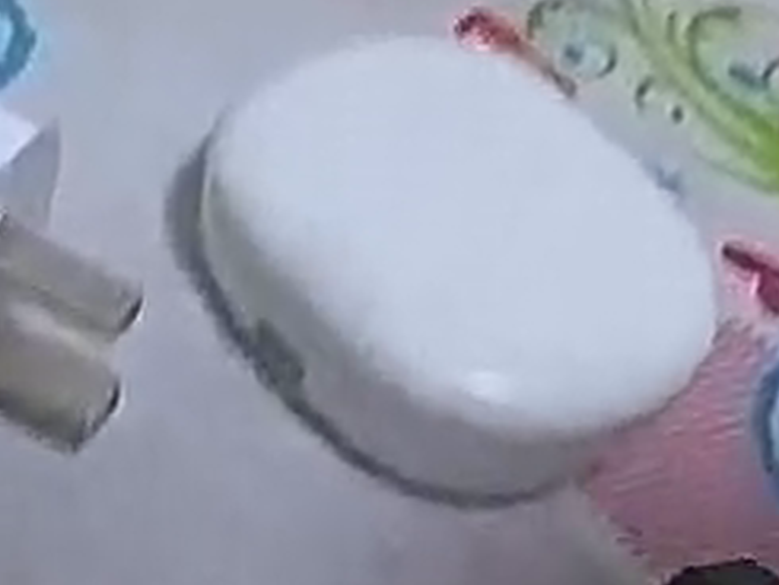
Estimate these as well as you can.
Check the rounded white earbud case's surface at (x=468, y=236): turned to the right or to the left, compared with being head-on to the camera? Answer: to the right
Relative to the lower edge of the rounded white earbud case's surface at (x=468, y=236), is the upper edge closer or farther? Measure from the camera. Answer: farther
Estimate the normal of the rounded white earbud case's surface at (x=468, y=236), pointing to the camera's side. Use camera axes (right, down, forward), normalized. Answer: x=0.25, y=-0.63, z=-0.74
